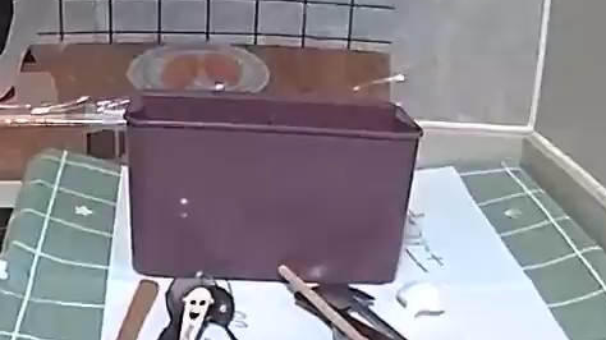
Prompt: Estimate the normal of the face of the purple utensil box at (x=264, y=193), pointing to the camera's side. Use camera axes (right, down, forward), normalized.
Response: (0.14, 0.34, -0.93)

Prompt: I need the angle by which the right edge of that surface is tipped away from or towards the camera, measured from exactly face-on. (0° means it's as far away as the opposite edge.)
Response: 6 deg away from the camera

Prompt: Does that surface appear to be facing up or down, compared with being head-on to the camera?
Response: down

